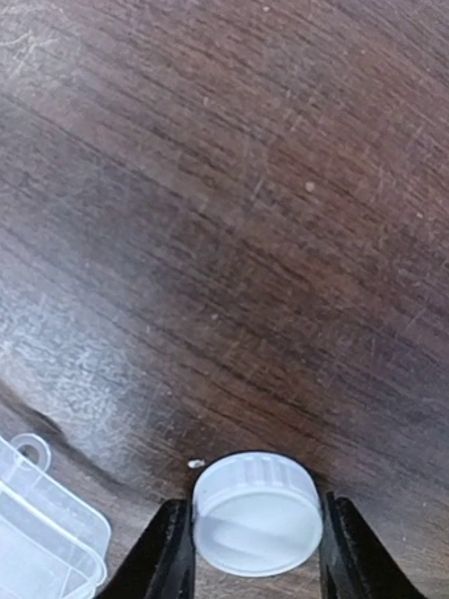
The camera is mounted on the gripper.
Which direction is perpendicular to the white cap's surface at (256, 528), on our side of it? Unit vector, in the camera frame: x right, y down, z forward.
x=-0.02, y=0.20, z=-0.98

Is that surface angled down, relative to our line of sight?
Yes

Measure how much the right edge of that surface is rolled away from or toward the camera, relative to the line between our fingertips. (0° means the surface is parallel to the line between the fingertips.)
3° away from the camera

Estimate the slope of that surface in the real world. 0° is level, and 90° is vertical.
4°

